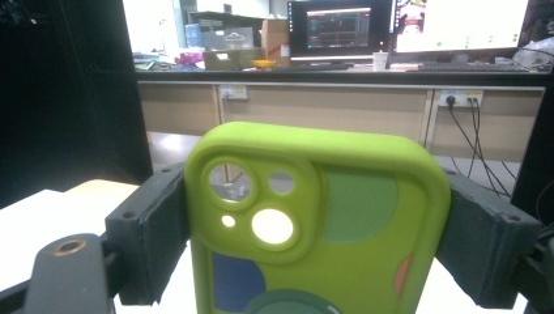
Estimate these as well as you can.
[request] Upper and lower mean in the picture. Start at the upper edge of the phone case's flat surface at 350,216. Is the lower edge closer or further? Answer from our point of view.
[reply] further
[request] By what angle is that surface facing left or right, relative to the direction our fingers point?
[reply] left by 6 degrees
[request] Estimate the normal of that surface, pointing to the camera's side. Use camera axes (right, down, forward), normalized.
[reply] (-0.10, 0.26, -0.96)
